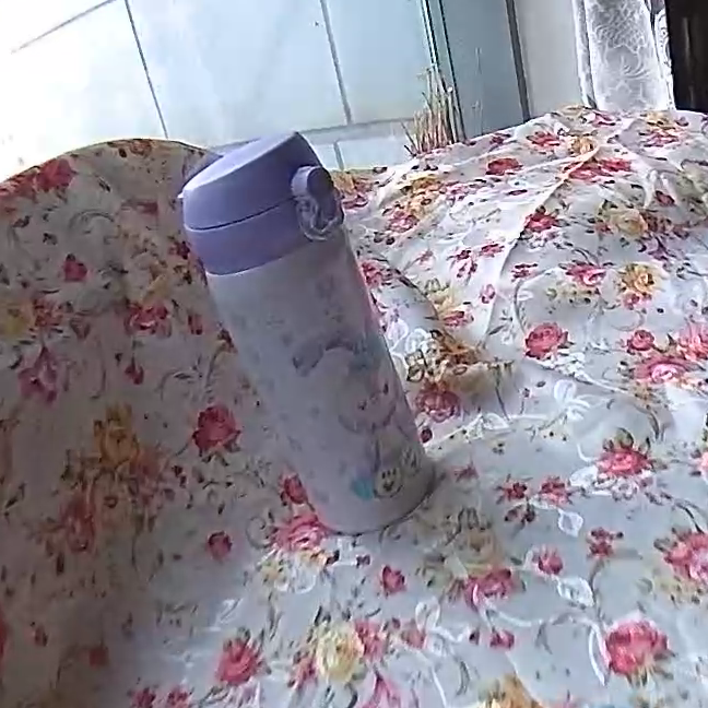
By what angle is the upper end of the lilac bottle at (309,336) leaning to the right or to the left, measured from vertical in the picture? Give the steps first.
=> Ends: upper (230,151); lower (395,521)
Result: Left by 24 degrees
